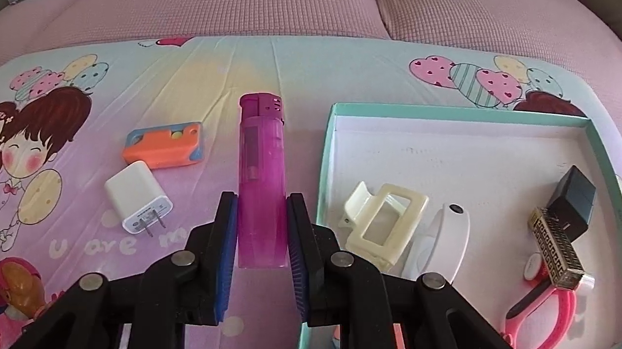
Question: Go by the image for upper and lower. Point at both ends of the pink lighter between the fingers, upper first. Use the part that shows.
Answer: (x=260, y=93) and (x=263, y=267)

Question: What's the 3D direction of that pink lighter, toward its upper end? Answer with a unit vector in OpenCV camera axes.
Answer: [-0.08, -0.94, 0.33]

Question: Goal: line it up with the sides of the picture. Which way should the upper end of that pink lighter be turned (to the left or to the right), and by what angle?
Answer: Turn it to the right by 1°

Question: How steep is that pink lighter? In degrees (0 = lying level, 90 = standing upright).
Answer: 13°

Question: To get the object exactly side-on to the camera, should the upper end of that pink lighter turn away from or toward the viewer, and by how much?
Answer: Turn it toward the viewer by 20°

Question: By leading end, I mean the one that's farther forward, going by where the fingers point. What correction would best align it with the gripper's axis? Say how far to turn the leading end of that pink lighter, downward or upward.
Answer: Turn it downward by 45°

